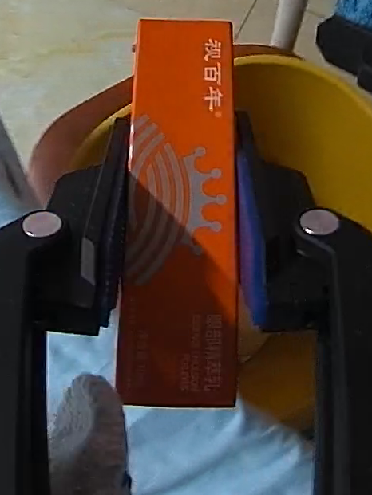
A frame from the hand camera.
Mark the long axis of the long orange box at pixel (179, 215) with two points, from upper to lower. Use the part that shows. (184, 19) and (174, 407)
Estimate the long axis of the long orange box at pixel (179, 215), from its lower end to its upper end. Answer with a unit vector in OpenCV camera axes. (0.02, -0.99, 0.14)
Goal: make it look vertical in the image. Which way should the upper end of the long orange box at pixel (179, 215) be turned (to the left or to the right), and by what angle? turn it 2 degrees left
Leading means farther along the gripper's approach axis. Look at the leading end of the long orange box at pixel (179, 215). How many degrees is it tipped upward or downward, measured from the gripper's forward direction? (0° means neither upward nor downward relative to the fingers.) 39 degrees up
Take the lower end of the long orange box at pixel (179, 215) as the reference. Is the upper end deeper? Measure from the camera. yep
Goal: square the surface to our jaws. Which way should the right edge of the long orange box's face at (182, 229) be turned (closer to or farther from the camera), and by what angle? 0 degrees
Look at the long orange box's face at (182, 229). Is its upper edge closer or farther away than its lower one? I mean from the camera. farther away
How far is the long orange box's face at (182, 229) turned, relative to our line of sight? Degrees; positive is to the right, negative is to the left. 1
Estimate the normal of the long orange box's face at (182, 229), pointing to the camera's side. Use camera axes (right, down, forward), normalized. (0.02, -0.14, -0.99)
